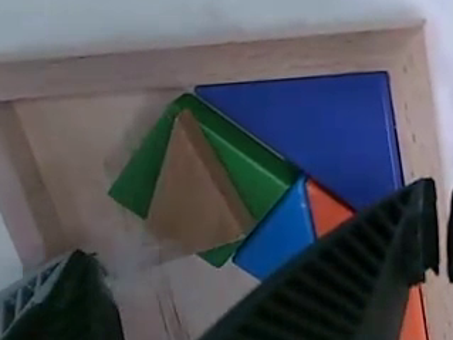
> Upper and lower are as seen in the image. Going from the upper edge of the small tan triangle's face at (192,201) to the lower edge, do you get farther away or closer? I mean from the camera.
farther away
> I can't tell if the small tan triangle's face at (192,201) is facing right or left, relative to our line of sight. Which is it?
left
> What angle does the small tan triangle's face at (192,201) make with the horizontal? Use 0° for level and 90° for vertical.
4°
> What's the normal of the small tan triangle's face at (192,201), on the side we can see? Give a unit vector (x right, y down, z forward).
(-0.43, 0.47, -0.77)
